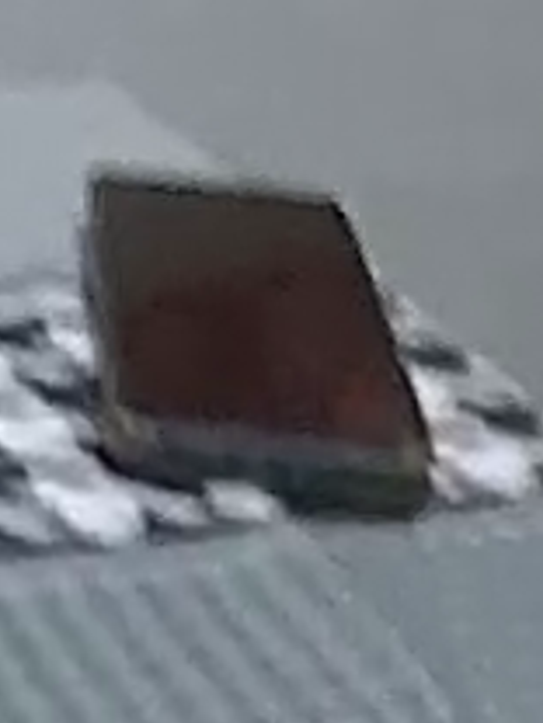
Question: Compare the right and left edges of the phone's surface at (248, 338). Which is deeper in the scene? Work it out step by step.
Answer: Normal (right, down, forward): (0.16, -0.90, -0.40)
Result: right

